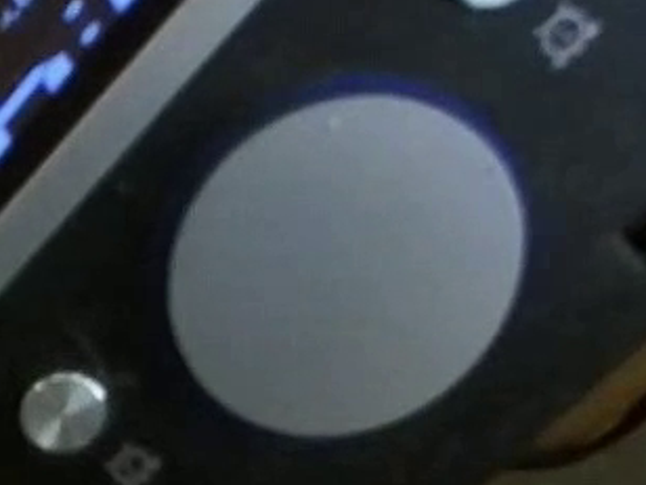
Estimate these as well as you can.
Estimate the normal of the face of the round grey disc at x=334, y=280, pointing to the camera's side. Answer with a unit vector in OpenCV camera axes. [0.20, 0.27, -0.94]
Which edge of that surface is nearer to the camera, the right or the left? the left edge
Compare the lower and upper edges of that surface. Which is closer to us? the upper edge
